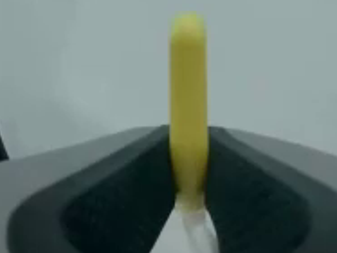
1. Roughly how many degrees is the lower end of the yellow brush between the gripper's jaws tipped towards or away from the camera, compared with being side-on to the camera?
28 degrees away from the camera
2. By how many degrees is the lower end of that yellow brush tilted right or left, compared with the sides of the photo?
0 degrees
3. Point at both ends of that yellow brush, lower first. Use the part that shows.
(189, 208) and (188, 15)
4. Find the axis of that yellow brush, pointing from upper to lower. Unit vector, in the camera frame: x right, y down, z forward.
(0.03, 0.88, 0.47)
